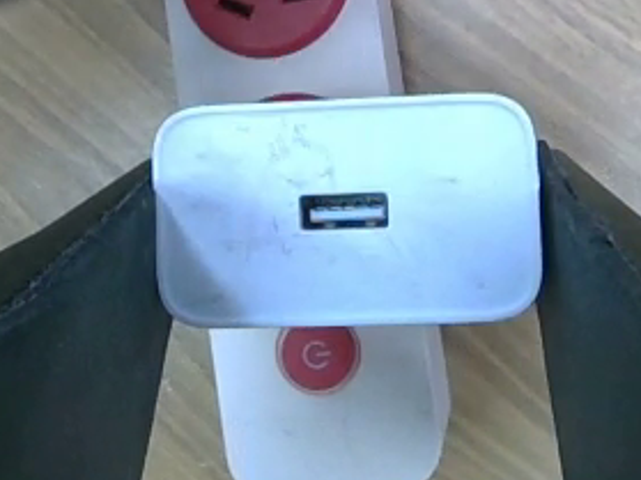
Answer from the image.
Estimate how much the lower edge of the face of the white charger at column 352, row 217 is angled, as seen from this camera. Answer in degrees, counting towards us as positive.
-6
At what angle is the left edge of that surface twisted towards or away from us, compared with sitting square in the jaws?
3 degrees away
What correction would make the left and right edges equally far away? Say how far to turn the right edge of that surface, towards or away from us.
turn it 6 degrees away from us
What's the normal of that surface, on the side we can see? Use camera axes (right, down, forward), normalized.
(-0.13, 0.13, -0.98)
